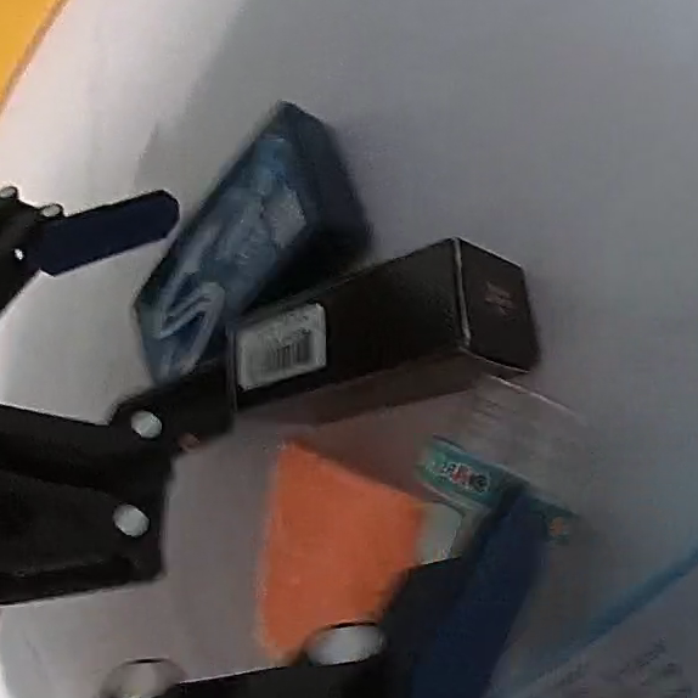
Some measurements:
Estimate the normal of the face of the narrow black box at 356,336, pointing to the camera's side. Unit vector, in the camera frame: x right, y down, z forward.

(-0.71, -0.10, -0.70)

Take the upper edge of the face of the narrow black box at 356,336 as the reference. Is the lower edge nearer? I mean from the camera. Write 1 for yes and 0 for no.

1

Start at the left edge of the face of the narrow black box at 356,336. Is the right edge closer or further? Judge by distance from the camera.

closer

